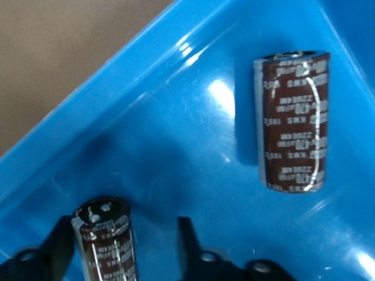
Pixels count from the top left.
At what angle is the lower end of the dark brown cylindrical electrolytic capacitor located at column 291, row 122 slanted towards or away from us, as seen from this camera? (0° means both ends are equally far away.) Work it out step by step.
Ends: lower column 291, row 192; upper column 290, row 52
Axis, upper to lower (right, down, forward): (0.12, 0.92, 0.37)
Result: Away by 21°
